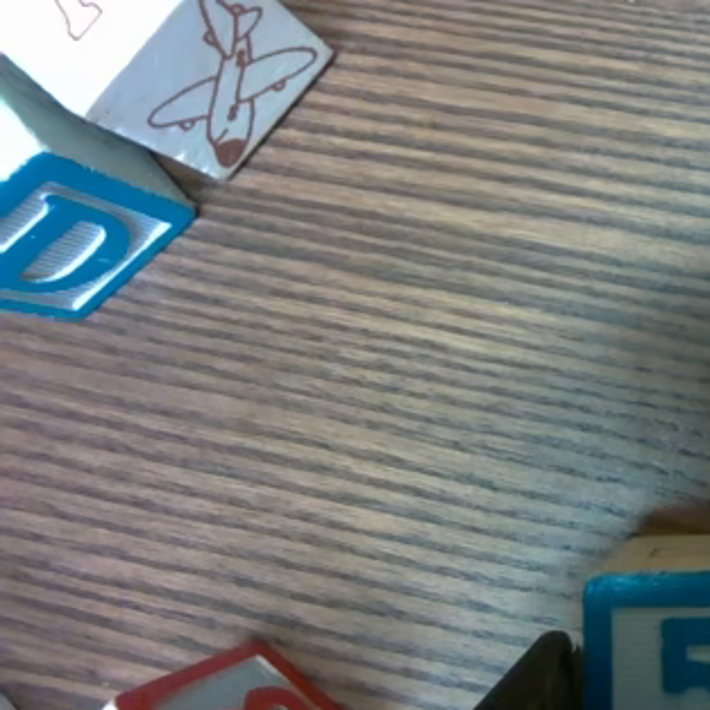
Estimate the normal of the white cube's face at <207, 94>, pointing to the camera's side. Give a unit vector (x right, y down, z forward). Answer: [0.64, 0.64, -0.42]
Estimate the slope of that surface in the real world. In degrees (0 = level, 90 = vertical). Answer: 90°
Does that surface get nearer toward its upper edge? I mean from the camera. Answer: yes
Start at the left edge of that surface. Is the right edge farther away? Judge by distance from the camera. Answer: yes
